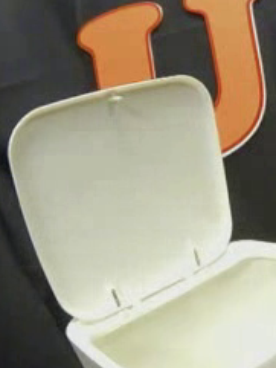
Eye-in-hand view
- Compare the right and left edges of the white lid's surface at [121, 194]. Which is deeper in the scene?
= The right edge.
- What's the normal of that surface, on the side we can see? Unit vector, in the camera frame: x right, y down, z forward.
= [0.52, 0.10, -0.85]
